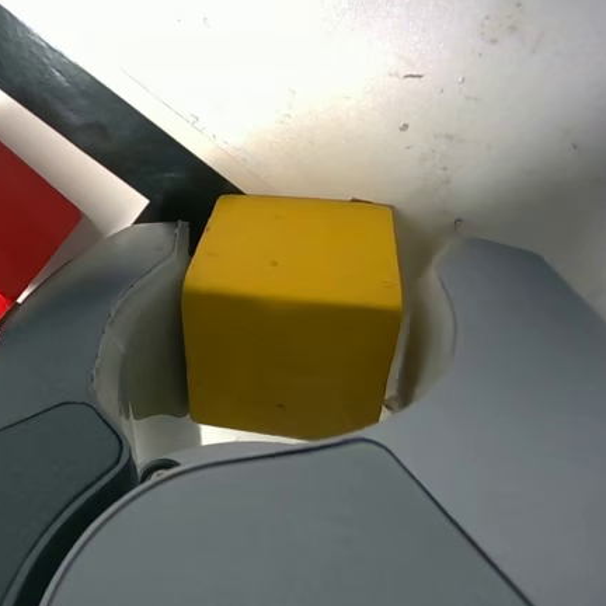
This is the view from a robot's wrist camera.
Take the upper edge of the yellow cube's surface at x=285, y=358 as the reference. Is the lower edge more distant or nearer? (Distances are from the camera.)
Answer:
more distant
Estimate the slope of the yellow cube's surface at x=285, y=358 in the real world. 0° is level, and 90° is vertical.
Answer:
5°
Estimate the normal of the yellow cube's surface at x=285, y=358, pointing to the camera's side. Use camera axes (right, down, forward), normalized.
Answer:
x=-0.07, y=0.53, z=-0.84
